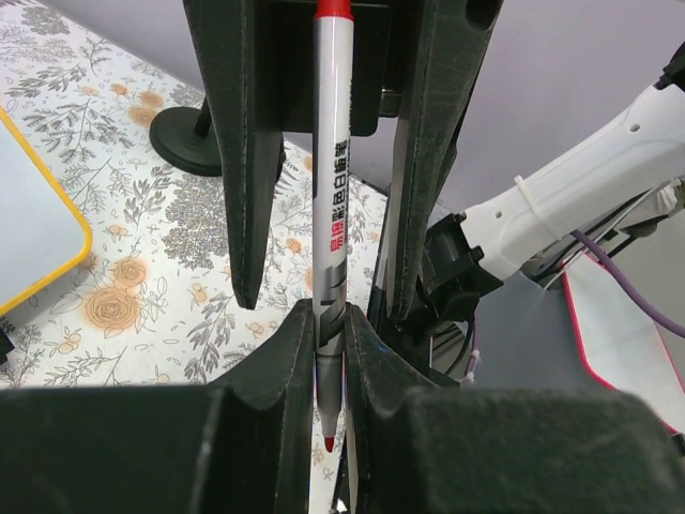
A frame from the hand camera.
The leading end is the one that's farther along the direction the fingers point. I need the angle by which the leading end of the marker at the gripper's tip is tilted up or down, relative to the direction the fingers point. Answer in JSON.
{"direction": "up", "degrees": 52}
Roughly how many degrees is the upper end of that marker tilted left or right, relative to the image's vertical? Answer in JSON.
{"direction": "right", "degrees": 1}
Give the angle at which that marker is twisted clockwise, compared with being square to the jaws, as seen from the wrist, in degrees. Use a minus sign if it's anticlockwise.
1
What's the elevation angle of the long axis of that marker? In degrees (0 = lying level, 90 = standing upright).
47°
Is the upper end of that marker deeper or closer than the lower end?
Closer
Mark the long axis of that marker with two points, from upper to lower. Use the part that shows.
(332, 0) and (328, 451)
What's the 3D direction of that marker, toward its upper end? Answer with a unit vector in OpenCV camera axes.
[0.02, -0.98, -0.21]
